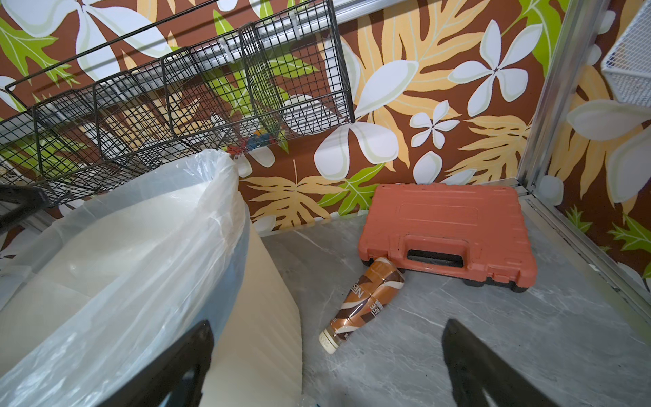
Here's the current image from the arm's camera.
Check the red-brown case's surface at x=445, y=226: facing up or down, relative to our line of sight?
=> Up
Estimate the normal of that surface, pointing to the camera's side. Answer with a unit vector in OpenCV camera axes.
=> [-0.26, -0.73, -0.63]
